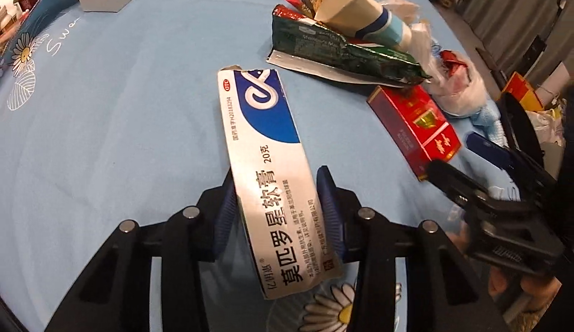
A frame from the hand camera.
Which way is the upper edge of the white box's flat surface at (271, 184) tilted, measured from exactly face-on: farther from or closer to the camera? farther
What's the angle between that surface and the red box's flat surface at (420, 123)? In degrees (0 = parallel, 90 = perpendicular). 5 deg
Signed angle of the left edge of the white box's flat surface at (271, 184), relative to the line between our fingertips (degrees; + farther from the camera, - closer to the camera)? -11
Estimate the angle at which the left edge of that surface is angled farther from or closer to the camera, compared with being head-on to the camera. 10 deg closer
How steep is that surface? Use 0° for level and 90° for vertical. 4 deg
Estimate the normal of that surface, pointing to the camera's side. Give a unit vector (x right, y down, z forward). [0.24, -0.32, -0.92]
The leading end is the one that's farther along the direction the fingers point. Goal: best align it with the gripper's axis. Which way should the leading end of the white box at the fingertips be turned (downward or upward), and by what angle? turn it 46 deg down
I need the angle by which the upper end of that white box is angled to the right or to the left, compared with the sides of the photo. 15 deg left
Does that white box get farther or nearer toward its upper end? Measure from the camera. farther
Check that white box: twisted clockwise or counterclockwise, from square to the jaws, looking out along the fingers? CCW
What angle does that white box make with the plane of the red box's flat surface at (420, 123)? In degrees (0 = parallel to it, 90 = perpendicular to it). 1 deg
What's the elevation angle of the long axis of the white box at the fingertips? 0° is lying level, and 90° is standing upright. 0 deg
